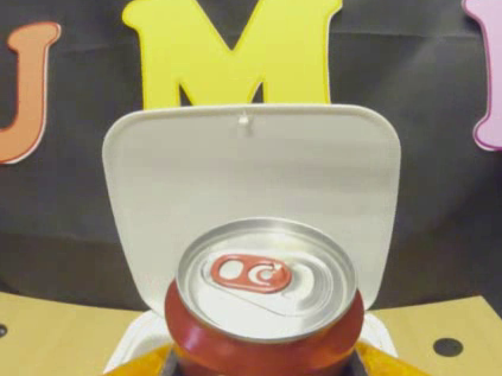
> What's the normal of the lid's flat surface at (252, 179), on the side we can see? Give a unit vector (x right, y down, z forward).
x=-0.08, y=0.37, z=-0.93
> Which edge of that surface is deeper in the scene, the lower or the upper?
lower
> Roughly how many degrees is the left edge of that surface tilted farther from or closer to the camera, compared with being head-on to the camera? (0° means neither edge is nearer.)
farther by 5°
